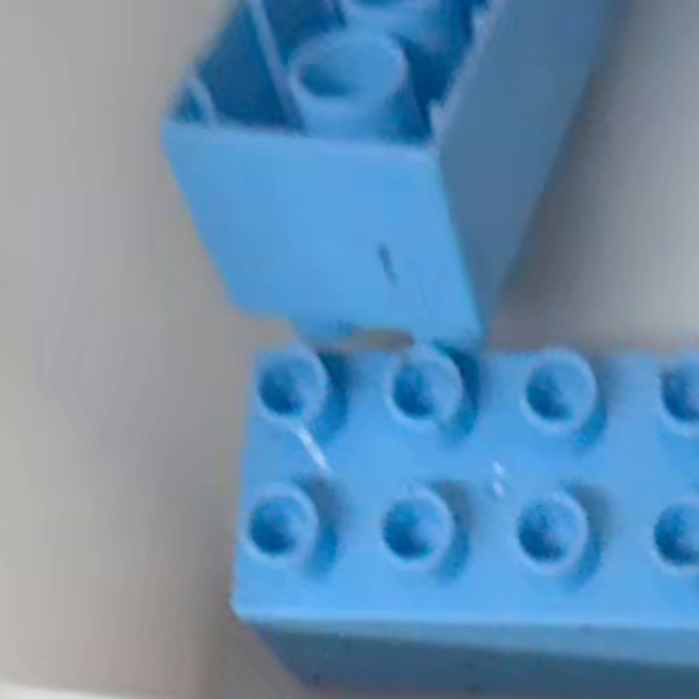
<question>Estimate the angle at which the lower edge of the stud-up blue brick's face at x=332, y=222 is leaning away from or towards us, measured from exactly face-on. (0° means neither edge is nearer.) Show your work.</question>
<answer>Normal (right, down, forward): (-0.28, 0.67, -0.69)
Result: 41 degrees away from us</answer>
